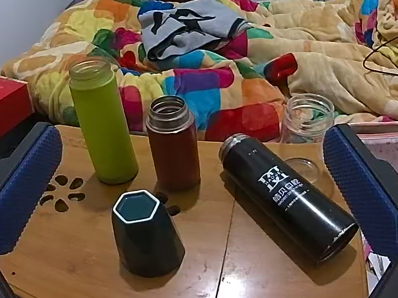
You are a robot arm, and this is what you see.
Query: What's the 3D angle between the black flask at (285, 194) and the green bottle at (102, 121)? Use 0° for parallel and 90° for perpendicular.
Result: 87 degrees
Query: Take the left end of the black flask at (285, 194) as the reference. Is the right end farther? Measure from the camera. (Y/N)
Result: N
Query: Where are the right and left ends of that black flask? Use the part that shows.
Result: (342, 248) and (227, 138)
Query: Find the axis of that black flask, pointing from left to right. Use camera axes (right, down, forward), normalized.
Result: [0.46, 0.57, -0.68]
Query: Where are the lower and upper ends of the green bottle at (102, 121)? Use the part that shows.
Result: (121, 183) and (86, 59)
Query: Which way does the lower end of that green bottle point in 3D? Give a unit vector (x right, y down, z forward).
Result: [0.09, 0.77, 0.63]
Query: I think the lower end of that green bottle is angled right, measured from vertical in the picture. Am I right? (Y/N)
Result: Y
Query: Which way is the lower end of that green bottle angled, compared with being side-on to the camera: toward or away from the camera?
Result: Away
